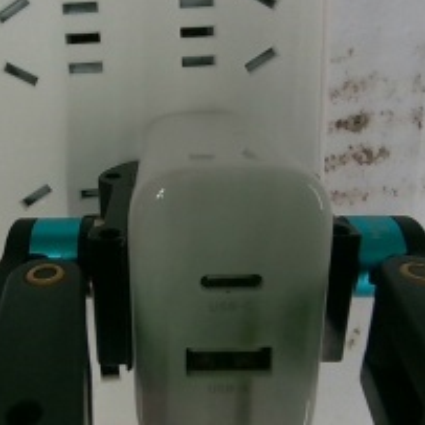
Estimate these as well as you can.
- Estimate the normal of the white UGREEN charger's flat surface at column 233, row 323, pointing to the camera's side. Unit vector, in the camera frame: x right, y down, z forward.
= (0.14, 0.35, -0.93)
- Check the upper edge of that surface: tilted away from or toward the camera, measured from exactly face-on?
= Toward.
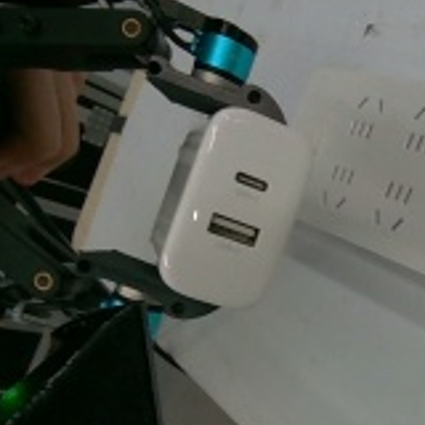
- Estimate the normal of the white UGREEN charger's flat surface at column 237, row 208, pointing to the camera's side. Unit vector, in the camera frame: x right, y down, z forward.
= (0.00, 0.02, -1.00)
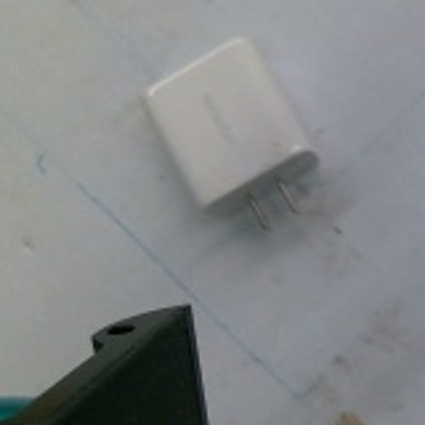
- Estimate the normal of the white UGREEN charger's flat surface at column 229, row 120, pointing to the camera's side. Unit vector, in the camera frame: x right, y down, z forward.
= (-0.43, -0.10, -0.90)
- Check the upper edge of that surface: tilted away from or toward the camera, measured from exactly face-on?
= Away.
